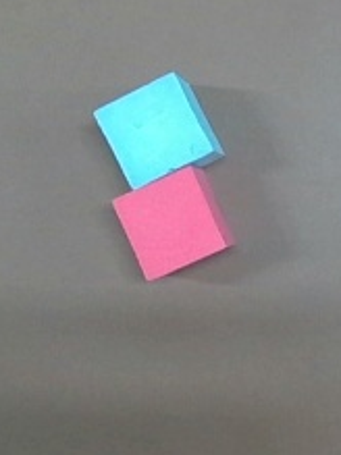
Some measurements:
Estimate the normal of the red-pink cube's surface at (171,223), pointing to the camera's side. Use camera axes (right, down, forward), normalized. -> (-0.22, 0.03, -0.98)
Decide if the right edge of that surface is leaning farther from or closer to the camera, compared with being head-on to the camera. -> Closer.
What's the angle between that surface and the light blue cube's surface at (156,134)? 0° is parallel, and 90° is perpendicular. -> 0°.
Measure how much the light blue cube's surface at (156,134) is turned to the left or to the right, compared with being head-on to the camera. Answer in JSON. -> {"direction": "left", "degrees": 13}
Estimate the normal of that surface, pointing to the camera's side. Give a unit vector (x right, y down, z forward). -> (-0.21, 0.03, -0.98)
